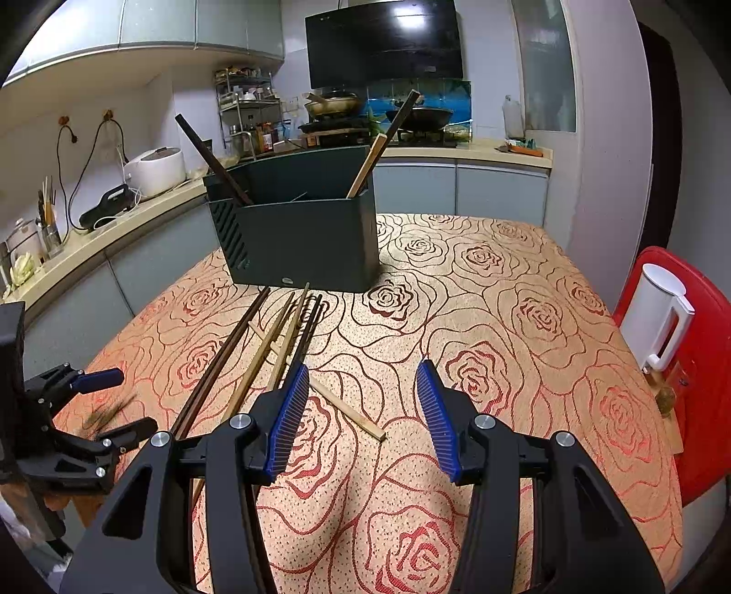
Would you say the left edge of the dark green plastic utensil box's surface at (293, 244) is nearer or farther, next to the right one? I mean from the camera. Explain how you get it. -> Normal (right, down, forward): (-0.27, 0.58, -0.77)
Result: farther
